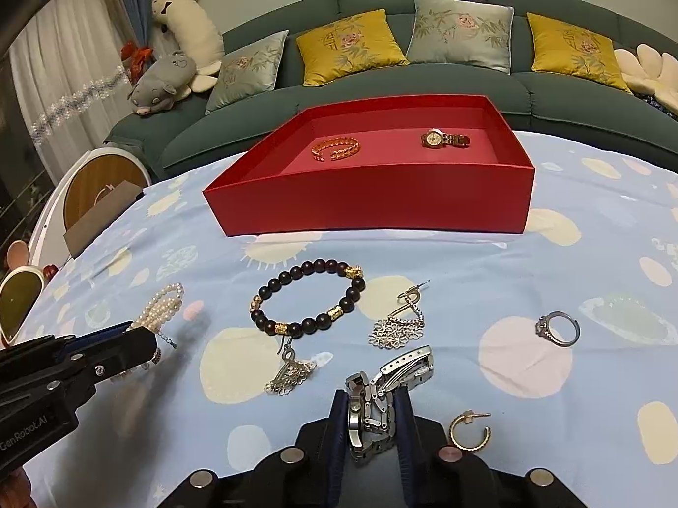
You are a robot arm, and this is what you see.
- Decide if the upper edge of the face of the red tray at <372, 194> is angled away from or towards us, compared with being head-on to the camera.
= towards
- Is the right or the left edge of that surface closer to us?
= right
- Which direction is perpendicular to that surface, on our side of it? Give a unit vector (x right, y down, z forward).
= (-0.27, 0.66, -0.70)
